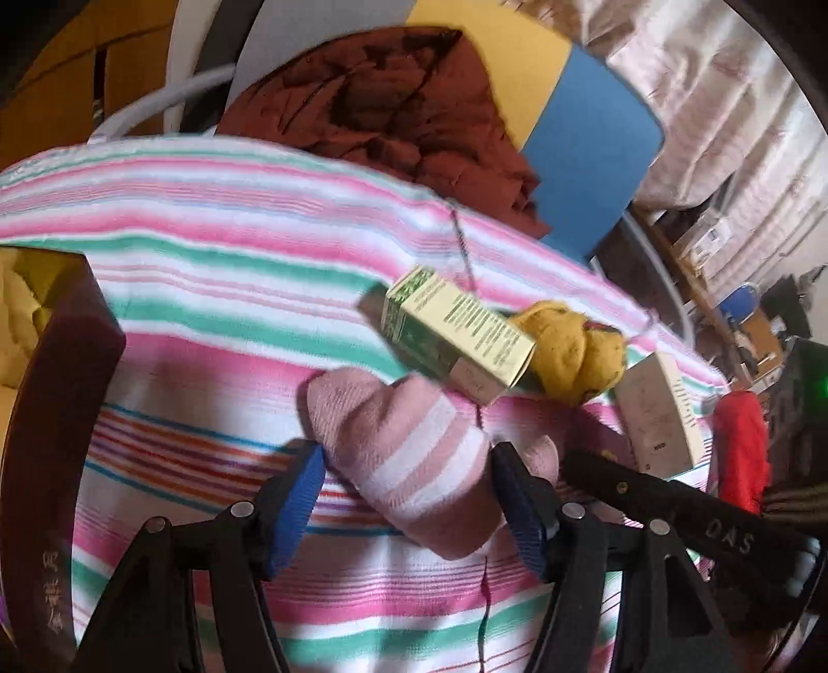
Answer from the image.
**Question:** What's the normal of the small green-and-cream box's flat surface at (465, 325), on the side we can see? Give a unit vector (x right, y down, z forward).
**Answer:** (0.20, -0.52, -0.83)

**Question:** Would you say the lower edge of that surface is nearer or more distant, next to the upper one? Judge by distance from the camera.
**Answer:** nearer

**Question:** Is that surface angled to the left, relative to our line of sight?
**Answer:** no

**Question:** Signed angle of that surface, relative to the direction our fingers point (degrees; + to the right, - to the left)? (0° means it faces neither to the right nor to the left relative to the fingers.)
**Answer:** 13

